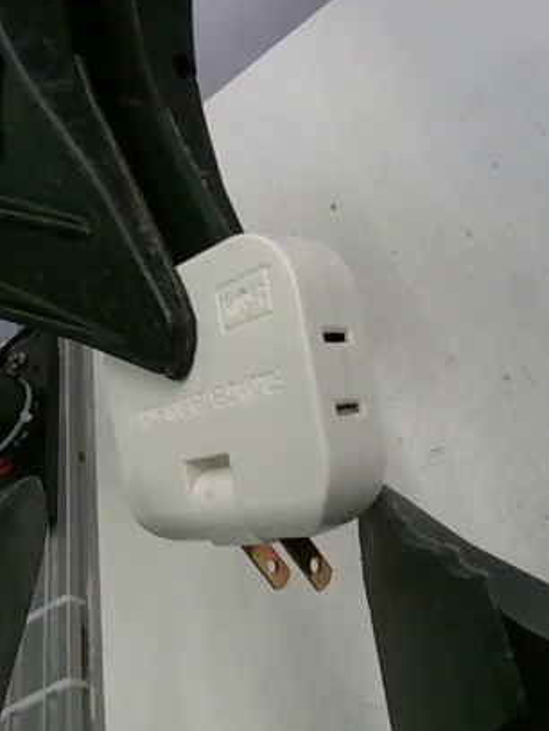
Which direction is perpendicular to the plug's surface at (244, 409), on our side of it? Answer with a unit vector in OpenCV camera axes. [-0.68, 0.05, -0.73]
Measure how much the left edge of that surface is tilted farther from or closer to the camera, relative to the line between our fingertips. 46° farther
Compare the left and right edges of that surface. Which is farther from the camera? left
